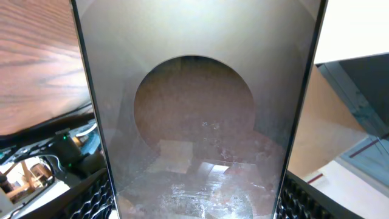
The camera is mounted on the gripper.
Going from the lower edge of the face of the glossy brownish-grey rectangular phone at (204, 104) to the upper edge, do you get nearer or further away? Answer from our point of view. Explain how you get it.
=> Normal (right, down, forward): x=-0.06, y=0.37, z=-0.93
Result: Nearer
